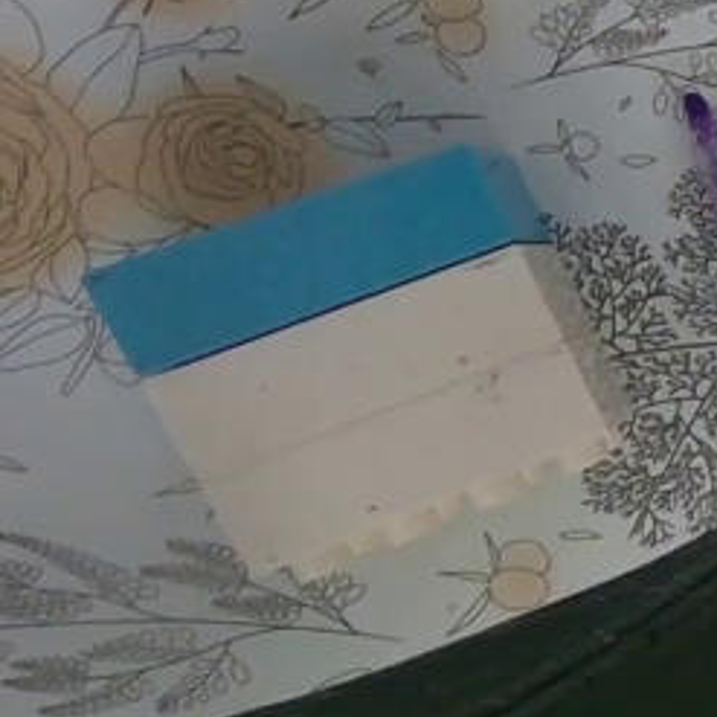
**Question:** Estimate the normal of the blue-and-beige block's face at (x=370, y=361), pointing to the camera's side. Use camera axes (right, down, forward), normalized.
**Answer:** x=-0.31, y=0.08, z=-0.95

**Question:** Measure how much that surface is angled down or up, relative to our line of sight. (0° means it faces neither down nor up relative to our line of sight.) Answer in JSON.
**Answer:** {"direction": "down", "degrees": 5}

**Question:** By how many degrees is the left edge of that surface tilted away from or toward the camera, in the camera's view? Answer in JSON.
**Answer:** {"direction": "away", "degrees": 18}

